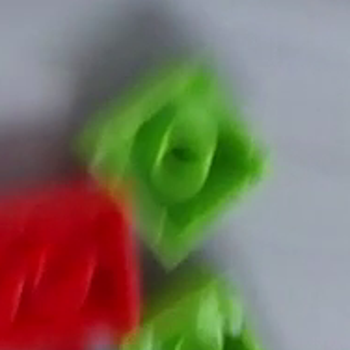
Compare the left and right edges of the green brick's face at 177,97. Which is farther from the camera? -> the right edge
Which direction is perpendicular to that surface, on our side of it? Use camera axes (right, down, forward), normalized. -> x=0.32, y=0.17, z=-0.93
